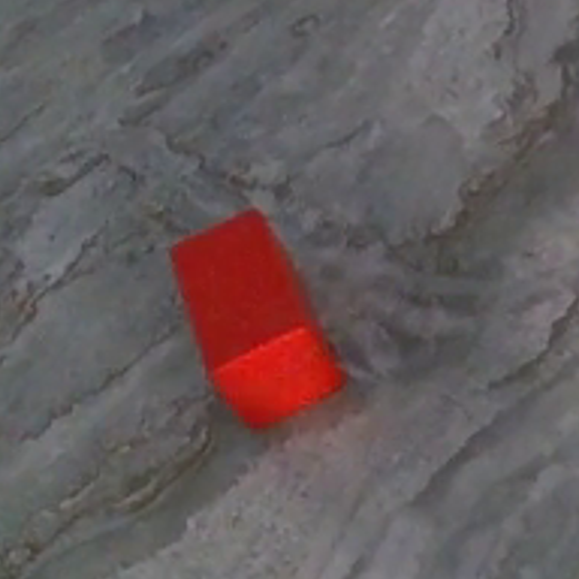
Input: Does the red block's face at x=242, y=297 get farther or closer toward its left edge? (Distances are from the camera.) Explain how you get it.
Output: Normal (right, down, forward): [-0.39, -0.63, -0.67]
Result: farther
